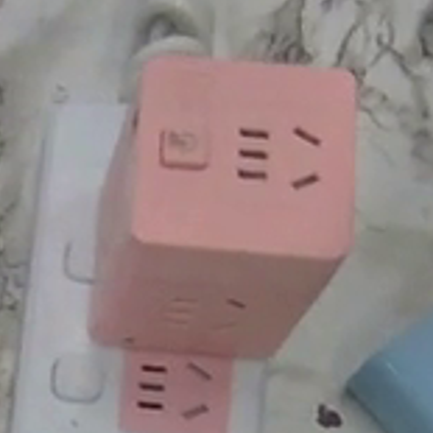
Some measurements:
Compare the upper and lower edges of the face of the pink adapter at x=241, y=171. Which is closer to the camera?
the lower edge
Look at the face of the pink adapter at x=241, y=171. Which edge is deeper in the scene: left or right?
the right edge
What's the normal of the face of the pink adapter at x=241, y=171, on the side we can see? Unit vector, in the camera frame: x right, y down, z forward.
(0.26, -0.52, -0.81)
